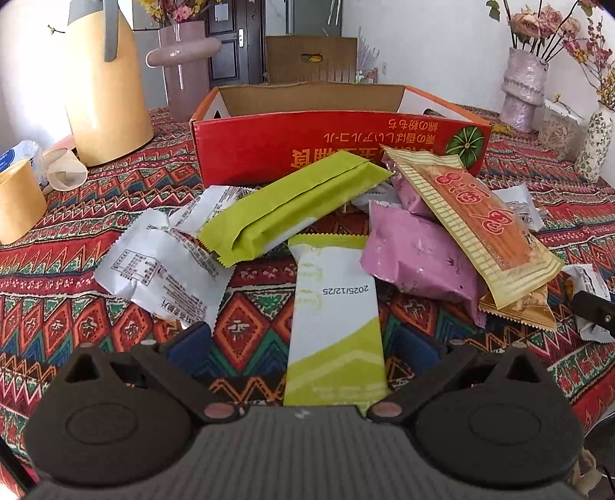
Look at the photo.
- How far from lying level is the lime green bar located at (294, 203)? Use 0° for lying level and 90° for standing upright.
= 10°.
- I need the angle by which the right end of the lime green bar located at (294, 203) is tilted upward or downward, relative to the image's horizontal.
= Up by 29°.
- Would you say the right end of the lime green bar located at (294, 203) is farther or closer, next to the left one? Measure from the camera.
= Farther.
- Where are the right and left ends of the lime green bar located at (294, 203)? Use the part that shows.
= (384, 155) and (207, 254)
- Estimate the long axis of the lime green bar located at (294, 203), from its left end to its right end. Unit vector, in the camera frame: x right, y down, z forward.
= (0.80, -0.51, 0.31)
